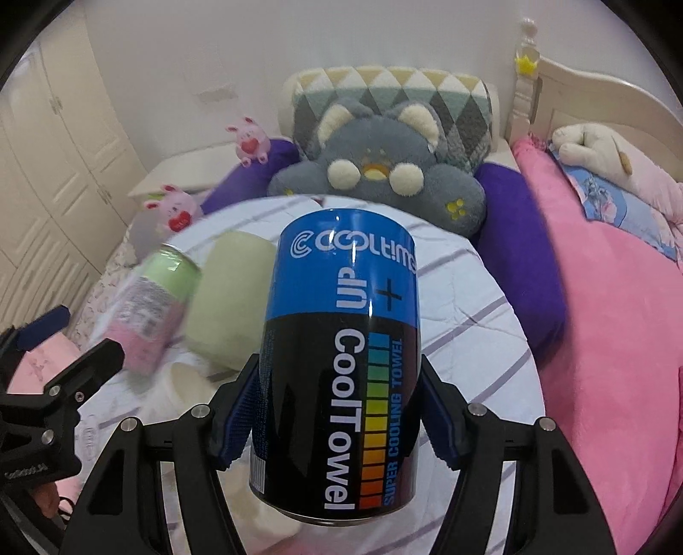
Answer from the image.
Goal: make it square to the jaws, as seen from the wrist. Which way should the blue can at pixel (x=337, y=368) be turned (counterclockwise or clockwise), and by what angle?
turn it 3 degrees counterclockwise
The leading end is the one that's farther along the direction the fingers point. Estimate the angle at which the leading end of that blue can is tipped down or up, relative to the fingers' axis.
54 degrees up
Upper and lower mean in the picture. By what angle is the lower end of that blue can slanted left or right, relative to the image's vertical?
2 degrees left
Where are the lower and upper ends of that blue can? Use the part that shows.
(x=330, y=524) and (x=343, y=208)
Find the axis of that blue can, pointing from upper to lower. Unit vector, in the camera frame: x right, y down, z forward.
(-0.03, 0.91, -0.41)
